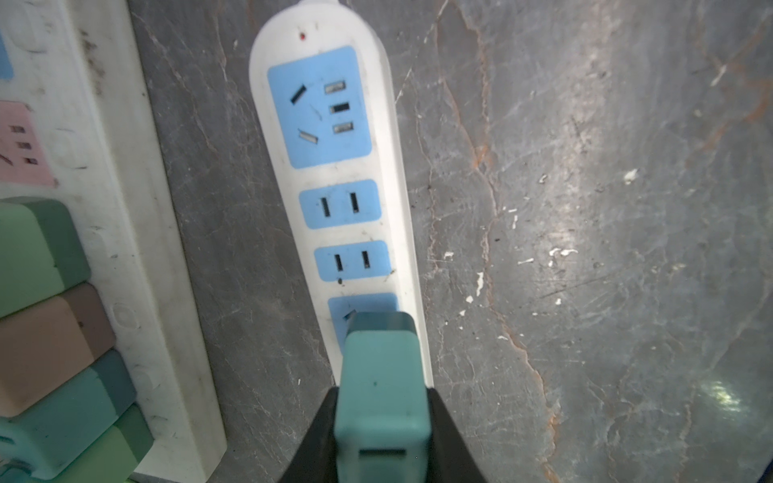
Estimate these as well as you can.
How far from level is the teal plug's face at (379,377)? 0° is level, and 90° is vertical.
84°.
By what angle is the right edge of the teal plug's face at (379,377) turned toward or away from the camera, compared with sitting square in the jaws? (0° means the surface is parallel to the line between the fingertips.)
3° toward.
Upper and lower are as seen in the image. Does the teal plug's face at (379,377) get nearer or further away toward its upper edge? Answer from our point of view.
Further away.
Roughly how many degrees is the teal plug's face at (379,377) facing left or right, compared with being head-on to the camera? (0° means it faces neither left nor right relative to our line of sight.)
5° left.
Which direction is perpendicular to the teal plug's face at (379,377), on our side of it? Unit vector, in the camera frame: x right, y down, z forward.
[-0.05, -0.89, -0.46]
